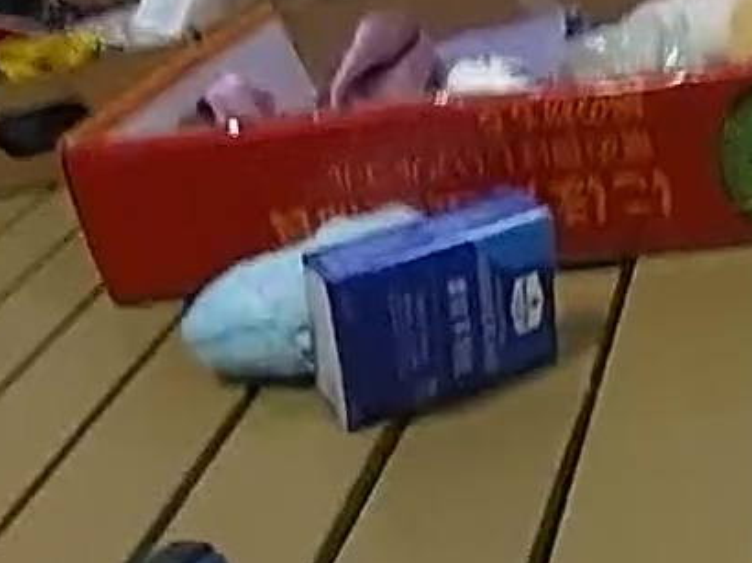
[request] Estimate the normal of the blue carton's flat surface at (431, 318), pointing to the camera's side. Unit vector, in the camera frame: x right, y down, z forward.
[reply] (0.35, 0.35, -0.87)
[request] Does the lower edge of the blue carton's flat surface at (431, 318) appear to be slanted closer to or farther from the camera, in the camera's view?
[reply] Farther.
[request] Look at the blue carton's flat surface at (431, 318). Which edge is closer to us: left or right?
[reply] The left edge.
